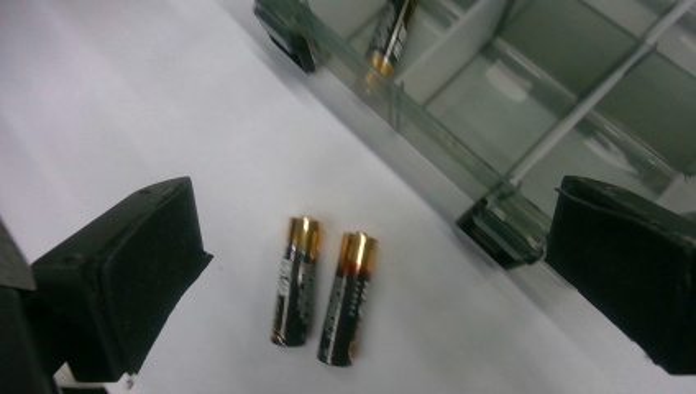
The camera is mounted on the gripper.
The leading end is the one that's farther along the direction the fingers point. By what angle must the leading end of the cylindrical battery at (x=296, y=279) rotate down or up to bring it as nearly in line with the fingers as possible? turn it 63 degrees down
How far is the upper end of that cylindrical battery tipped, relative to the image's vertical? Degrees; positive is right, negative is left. 8
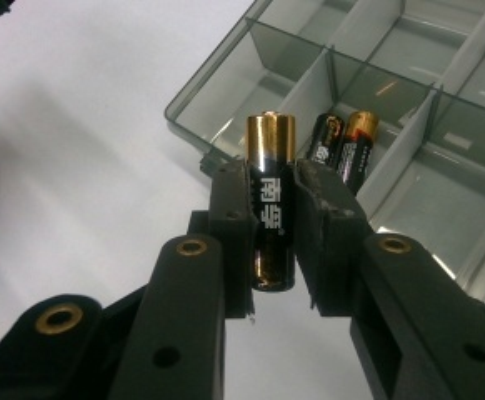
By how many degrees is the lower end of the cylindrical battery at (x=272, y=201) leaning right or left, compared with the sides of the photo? 1 degree right
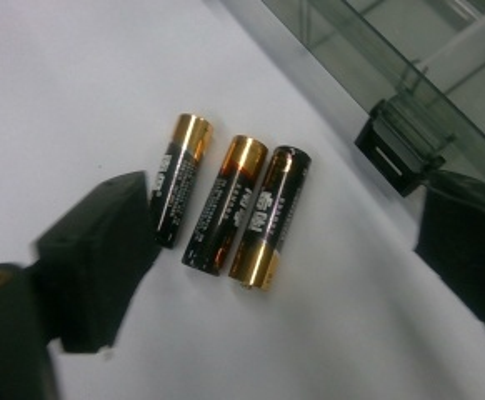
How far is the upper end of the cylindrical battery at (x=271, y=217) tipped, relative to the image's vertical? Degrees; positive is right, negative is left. 19
